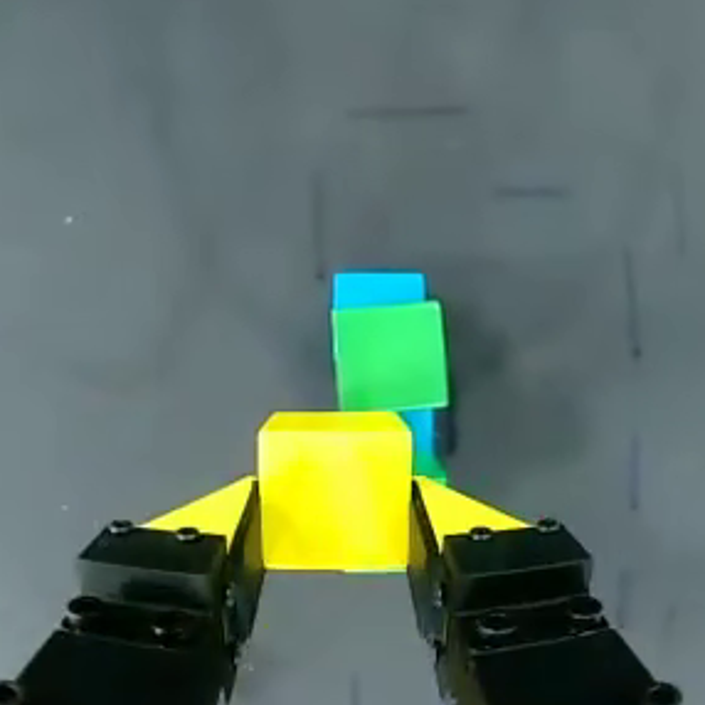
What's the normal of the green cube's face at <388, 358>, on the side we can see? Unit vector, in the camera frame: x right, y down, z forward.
[0.00, 0.07, -1.00]

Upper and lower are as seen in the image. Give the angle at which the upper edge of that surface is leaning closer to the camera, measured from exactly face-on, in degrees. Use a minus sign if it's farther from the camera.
5

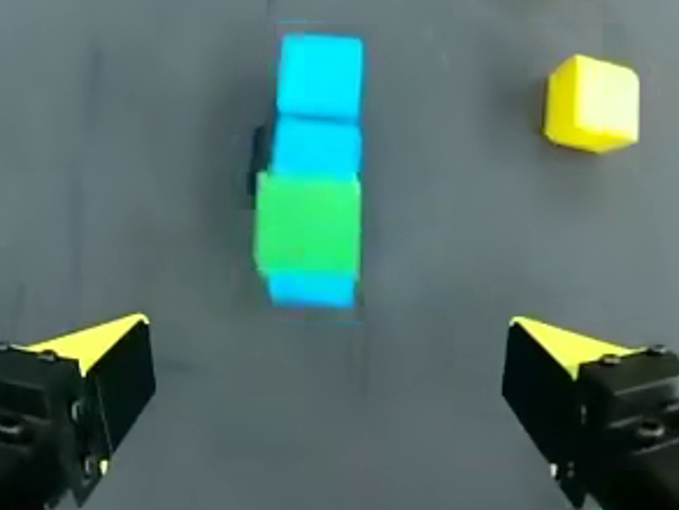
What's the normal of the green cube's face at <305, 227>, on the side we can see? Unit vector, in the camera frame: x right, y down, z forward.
[0.01, 0.07, -1.00]

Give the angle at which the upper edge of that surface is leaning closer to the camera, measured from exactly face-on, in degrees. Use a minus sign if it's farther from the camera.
1

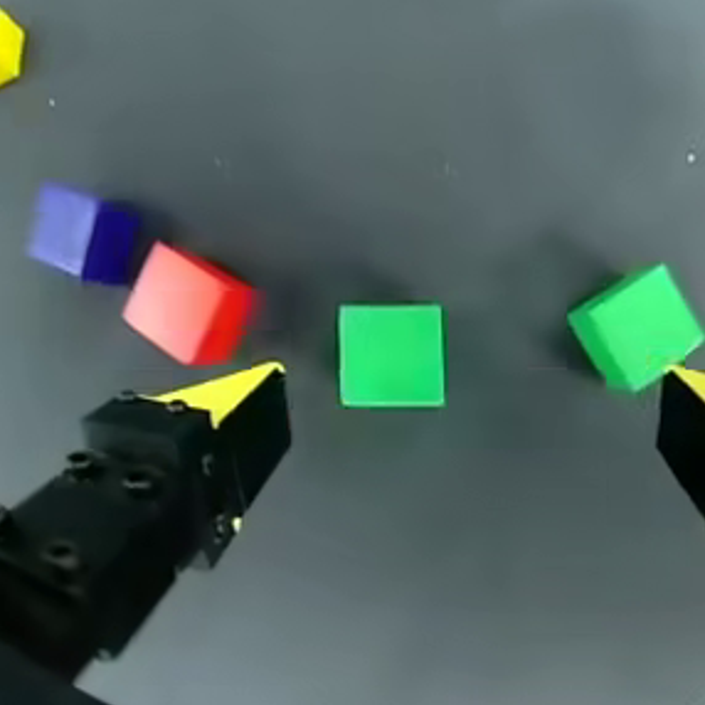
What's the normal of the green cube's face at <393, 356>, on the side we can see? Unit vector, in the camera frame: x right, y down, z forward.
[-0.17, 0.01, -0.99]

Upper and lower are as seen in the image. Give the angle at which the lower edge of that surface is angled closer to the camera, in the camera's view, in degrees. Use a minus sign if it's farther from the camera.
-1

